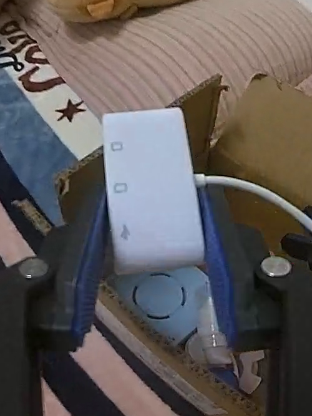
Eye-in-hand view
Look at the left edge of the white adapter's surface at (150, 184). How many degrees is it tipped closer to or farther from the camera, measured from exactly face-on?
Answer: 0°.
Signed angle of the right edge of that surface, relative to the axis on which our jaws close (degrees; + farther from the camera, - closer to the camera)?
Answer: 0
